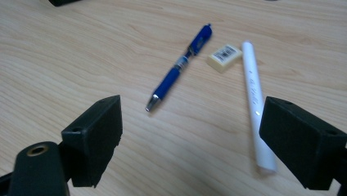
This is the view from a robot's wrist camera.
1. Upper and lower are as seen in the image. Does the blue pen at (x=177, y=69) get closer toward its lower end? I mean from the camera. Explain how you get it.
Ends: lower (x=146, y=110); upper (x=211, y=25)
Axis, upper to lower (right, down, forward): [-0.50, 0.72, -0.47]
Result: yep
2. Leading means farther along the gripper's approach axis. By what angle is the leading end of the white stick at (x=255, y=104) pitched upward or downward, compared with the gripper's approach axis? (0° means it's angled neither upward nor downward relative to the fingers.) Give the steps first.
Ends: upper (x=247, y=40); lower (x=263, y=171)
Axis, lower to upper (right, down, forward): [0.15, -0.82, 0.55]
Fingers: [-0.01, -0.31, 0.95]
Result: 38 degrees up
